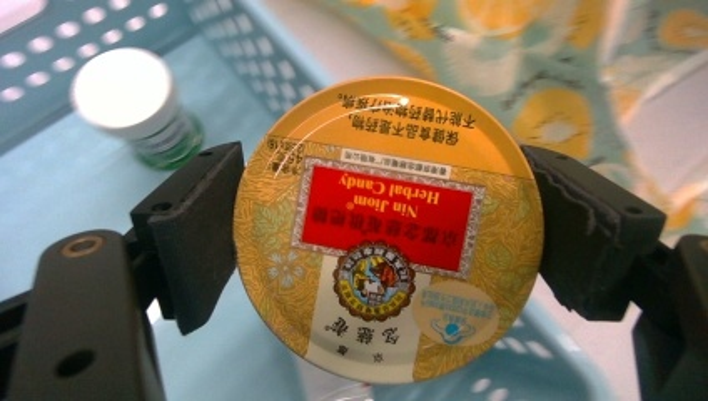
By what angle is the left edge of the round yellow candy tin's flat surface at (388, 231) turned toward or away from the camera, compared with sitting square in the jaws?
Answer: 4 degrees away from the camera
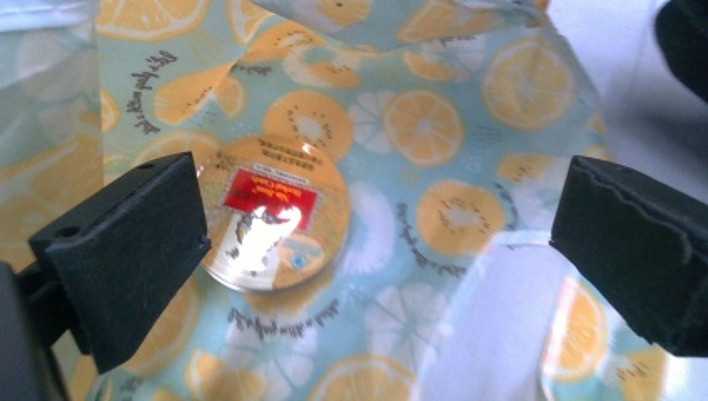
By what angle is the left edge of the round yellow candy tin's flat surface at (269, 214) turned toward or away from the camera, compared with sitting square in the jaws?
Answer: 10 degrees toward the camera
